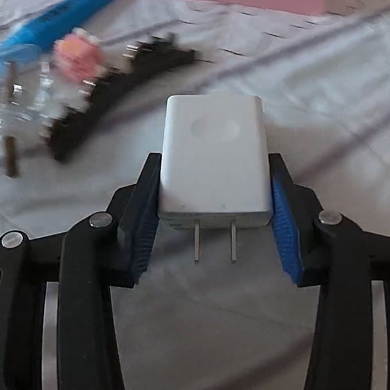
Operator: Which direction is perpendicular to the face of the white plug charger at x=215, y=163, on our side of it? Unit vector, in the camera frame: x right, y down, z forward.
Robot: [-0.05, -0.32, -0.95]
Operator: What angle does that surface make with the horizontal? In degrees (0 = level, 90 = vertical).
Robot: 3 degrees
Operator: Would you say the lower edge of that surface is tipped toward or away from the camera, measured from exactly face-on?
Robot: toward
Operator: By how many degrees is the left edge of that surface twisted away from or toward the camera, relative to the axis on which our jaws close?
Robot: 0 degrees
